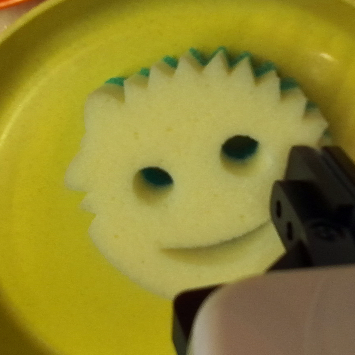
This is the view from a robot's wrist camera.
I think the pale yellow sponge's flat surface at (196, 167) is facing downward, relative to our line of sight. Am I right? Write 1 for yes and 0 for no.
1
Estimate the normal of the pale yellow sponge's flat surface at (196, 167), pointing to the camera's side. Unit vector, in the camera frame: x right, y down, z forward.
[-0.01, 0.33, -0.94]
